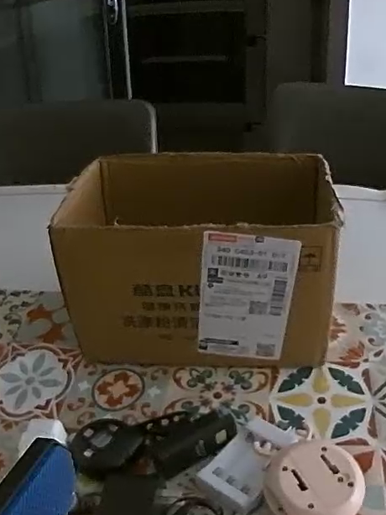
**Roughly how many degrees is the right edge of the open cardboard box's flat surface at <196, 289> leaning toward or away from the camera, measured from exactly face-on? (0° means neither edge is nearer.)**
Toward by 9°

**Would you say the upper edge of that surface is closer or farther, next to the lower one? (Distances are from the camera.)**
Closer

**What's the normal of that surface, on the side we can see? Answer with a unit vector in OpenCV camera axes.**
[-0.13, 0.55, -0.83]

